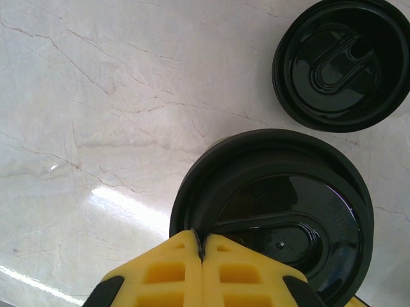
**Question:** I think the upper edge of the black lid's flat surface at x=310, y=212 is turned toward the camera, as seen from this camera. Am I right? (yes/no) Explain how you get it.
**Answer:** Normal (right, down, forward): x=0.06, y=0.21, z=-0.98
Result: yes

